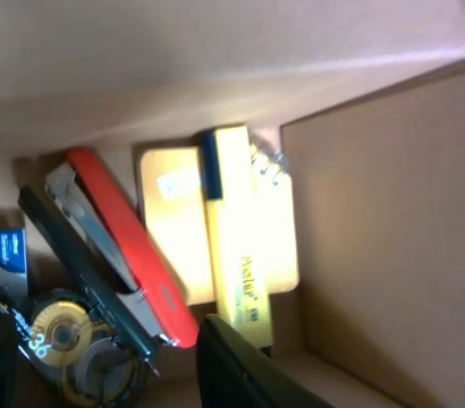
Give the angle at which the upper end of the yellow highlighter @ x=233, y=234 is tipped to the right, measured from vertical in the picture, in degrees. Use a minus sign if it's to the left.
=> -8
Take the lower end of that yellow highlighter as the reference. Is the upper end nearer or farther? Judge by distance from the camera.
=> nearer
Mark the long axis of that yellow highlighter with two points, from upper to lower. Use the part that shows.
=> x=219, y=128 and x=248, y=347
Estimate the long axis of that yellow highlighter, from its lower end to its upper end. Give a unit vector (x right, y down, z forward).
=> [-0.13, -0.99, -0.09]
